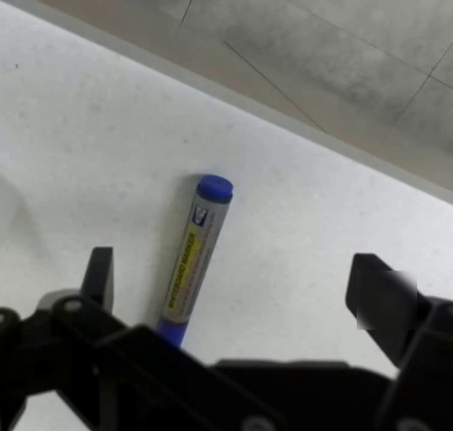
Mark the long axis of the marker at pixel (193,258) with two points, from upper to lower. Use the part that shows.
(219,176) and (167,342)

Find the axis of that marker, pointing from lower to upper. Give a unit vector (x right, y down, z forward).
x=0.28, y=-0.85, z=-0.45

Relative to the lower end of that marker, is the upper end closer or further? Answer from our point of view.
Closer

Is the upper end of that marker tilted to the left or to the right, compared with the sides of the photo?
To the right

